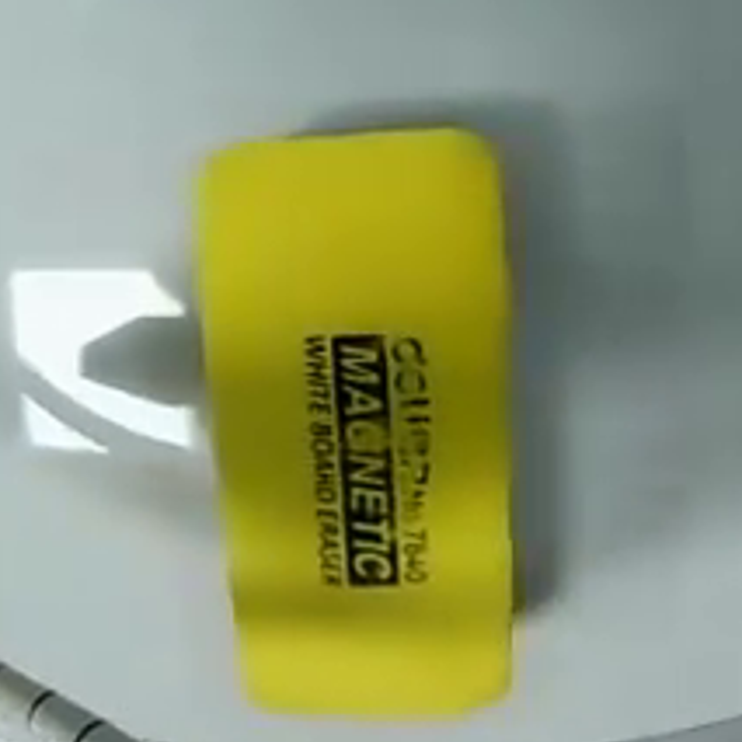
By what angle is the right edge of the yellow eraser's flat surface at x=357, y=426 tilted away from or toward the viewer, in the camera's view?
Toward by 5°.
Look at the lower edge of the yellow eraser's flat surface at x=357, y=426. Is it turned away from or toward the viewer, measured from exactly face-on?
Away.
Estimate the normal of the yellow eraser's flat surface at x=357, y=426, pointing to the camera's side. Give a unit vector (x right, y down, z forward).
x=-0.06, y=0.22, z=-0.97
